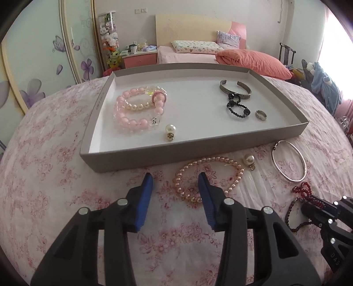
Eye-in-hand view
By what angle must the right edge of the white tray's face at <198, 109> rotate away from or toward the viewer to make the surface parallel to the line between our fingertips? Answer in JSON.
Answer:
{"turn": "none", "degrees": 0}
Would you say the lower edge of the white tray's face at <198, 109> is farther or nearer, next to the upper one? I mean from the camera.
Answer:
Nearer
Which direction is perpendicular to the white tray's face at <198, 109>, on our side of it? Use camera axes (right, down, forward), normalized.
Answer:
x=0.02, y=-0.61, z=-0.79
